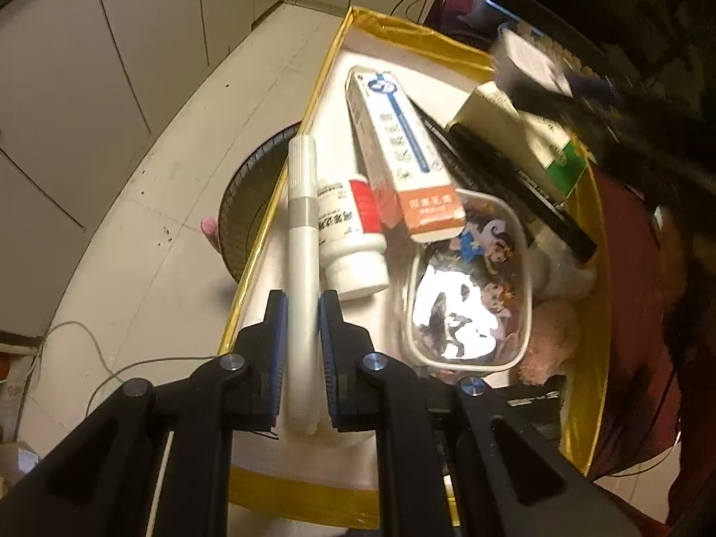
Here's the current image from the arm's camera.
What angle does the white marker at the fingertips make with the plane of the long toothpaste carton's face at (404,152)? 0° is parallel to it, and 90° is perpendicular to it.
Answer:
11 deg
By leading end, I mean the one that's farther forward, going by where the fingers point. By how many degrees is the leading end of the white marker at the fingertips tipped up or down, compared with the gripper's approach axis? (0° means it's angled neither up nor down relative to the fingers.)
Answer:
51 deg up
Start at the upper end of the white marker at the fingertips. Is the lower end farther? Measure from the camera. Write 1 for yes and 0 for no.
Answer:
0
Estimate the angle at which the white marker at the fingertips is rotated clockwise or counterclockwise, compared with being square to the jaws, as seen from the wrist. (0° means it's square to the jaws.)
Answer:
1 deg counterclockwise
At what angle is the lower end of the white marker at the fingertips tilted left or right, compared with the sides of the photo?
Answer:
1 deg right
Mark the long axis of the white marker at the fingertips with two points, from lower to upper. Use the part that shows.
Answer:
(306,435) and (300,134)
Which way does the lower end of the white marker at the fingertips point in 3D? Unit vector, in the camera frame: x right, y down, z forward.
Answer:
x=0.07, y=0.97, z=-0.23
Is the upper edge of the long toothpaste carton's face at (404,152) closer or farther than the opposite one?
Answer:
farther
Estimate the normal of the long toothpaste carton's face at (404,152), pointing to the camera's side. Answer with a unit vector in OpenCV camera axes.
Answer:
x=0.04, y=-0.42, z=-0.90
